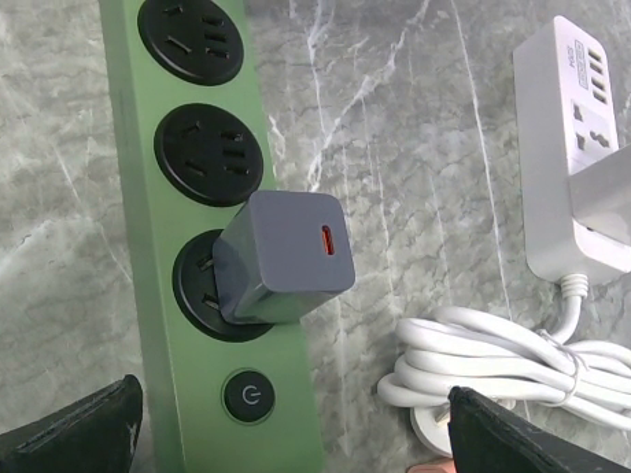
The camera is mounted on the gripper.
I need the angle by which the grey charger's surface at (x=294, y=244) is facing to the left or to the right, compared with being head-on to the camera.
27° right.
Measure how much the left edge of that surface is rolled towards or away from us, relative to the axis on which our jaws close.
27° towards.
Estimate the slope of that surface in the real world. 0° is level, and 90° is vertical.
2°.
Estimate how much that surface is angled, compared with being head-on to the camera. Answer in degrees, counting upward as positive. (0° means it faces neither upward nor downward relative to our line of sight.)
24
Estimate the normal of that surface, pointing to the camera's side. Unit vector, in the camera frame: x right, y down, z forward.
x=0.46, y=-0.39, z=-0.80
